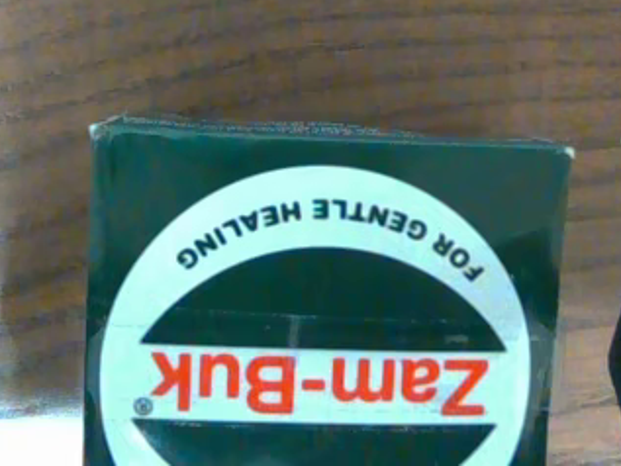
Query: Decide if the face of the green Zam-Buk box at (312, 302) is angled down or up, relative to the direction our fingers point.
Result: up
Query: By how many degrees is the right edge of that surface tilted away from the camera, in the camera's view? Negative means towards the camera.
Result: 5
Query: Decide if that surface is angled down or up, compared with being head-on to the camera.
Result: down
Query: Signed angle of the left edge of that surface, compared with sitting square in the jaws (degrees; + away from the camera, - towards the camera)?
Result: -3
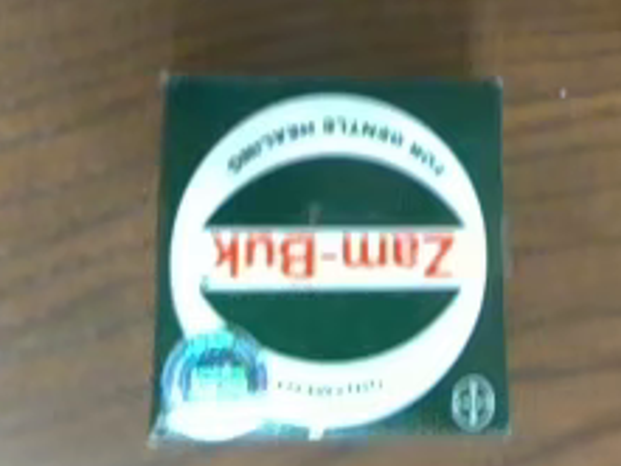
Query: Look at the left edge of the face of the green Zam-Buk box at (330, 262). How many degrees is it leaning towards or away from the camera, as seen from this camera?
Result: towards the camera by 8 deg
